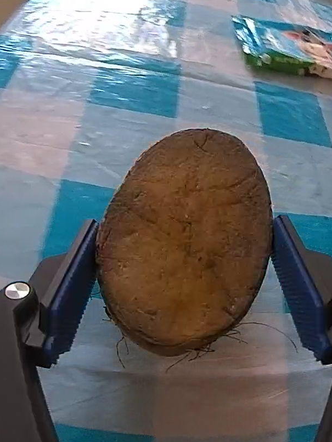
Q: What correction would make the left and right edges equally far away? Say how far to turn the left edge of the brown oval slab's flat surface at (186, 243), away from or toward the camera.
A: turn it 6° away from the camera
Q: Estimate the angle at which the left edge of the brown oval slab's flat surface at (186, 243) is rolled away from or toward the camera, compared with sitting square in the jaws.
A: 5° toward
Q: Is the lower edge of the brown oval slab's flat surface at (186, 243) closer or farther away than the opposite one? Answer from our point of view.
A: closer
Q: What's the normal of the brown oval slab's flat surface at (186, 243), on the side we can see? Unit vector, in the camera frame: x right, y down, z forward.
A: [0.04, -0.40, -0.92]
